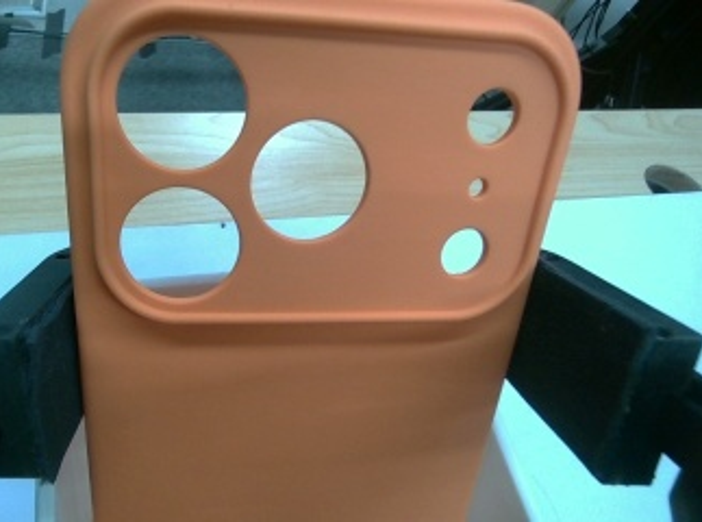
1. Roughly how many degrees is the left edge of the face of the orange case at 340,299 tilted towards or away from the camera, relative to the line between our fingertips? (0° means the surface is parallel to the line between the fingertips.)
Towards by 6 degrees.
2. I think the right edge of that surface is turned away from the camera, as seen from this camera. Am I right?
Yep.
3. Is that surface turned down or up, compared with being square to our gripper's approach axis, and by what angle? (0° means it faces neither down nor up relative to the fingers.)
Down by 2 degrees.
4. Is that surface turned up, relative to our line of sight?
Nope.
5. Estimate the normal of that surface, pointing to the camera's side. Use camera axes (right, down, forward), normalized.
[0.30, 0.33, -0.90]
